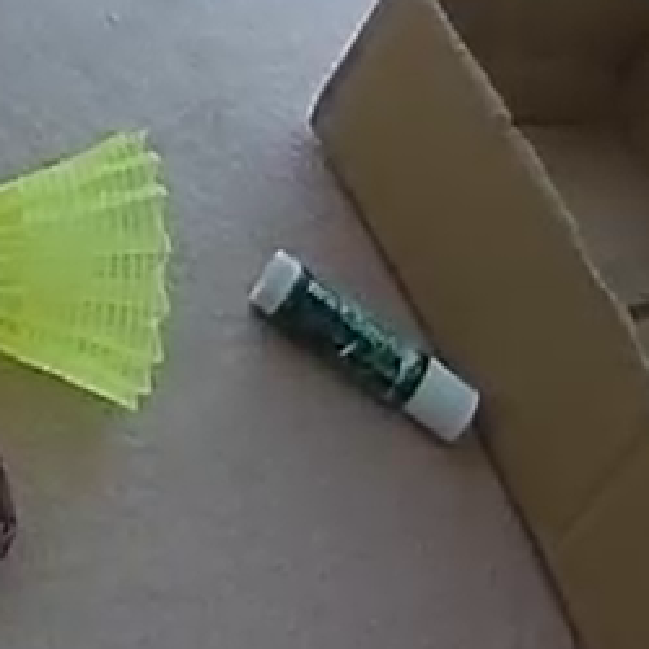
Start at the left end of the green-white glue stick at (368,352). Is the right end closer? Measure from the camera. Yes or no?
no
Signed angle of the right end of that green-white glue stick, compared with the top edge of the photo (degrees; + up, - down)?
-35
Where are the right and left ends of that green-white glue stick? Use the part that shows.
(476,429) and (258,277)
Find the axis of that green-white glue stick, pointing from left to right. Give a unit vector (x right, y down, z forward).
(0.83, 0.53, 0.17)
